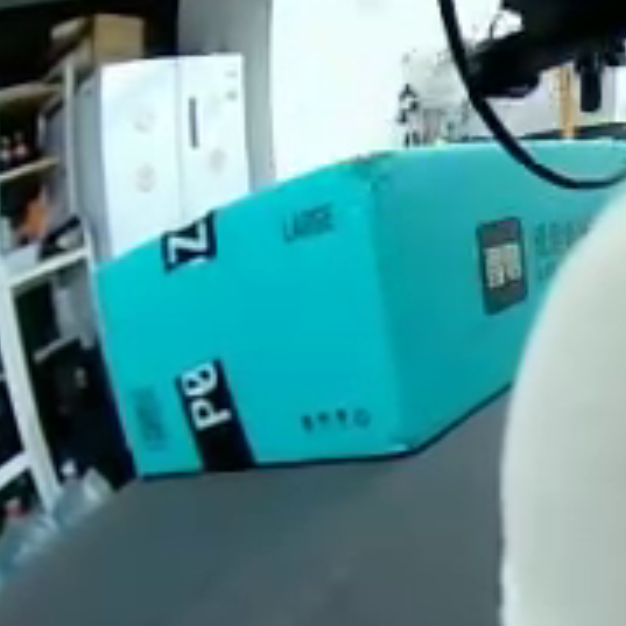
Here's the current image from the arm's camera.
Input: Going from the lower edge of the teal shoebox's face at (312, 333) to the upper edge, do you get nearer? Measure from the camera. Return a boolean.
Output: true
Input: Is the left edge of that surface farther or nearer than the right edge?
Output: farther
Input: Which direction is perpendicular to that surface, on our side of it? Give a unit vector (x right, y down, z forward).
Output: x=-0.64, y=0.25, z=-0.73
